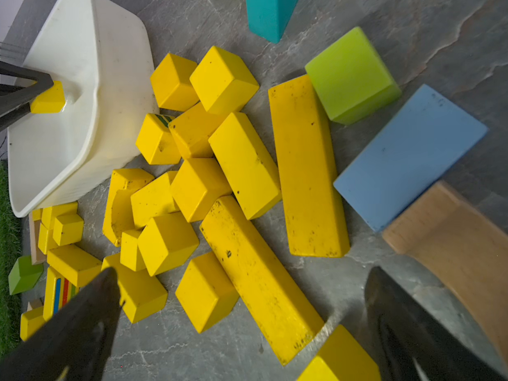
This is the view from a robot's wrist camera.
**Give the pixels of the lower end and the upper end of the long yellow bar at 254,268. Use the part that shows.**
305,346 and 212,204

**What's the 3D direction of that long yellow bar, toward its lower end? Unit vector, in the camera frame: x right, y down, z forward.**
x=0.61, y=0.72, z=-0.33

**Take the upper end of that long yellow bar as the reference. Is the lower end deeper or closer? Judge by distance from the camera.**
Closer.

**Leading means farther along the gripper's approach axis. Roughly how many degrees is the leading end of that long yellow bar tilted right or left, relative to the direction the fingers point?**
39° left.

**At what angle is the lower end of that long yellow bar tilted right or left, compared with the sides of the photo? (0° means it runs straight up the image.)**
33° right.

